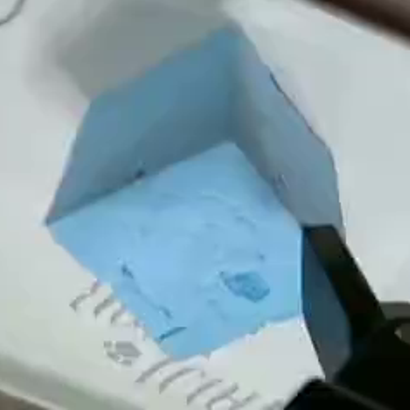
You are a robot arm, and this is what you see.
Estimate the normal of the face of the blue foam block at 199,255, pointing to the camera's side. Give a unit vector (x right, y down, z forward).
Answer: x=-0.07, y=0.64, z=-0.76
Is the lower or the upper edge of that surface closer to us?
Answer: Upper
